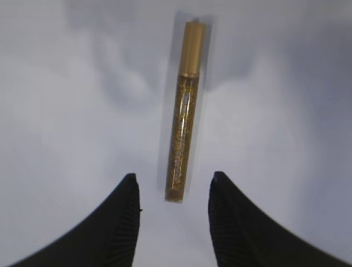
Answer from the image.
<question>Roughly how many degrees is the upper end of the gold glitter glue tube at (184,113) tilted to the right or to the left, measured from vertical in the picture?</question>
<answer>Right by 7°.</answer>
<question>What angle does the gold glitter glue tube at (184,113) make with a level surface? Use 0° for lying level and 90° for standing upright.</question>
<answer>1°.</answer>
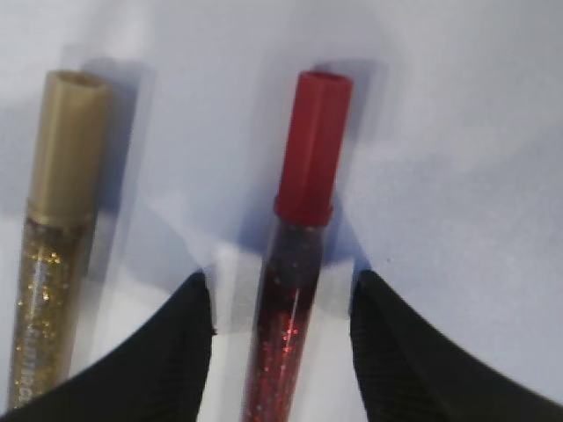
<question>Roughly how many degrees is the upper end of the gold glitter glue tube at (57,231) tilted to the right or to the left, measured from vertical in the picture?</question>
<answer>Right by 8°.</answer>
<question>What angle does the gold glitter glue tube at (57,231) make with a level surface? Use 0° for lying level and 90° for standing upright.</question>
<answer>2°.</answer>
